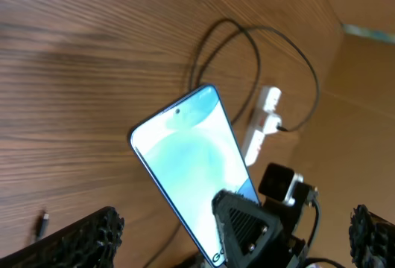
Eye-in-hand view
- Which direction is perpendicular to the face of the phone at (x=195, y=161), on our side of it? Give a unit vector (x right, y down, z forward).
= (0.55, 0.19, -0.81)
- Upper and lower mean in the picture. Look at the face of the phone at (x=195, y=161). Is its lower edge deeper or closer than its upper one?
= deeper
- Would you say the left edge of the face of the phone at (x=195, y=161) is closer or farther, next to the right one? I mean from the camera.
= closer
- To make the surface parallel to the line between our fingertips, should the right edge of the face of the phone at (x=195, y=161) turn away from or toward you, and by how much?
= turn it 43 degrees toward me
